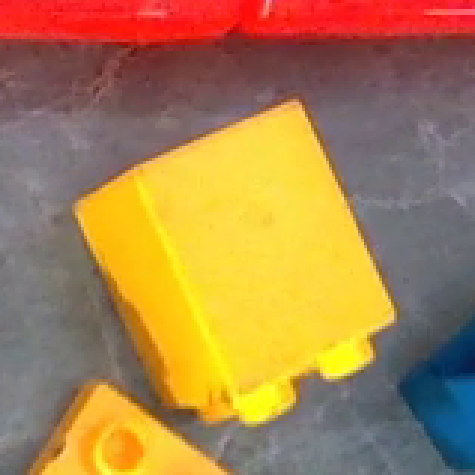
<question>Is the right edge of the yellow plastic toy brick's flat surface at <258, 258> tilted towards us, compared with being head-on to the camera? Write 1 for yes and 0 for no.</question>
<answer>0</answer>
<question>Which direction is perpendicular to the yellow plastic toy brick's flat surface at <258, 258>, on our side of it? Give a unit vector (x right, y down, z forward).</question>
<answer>x=0.40, y=-0.15, z=-0.90</answer>
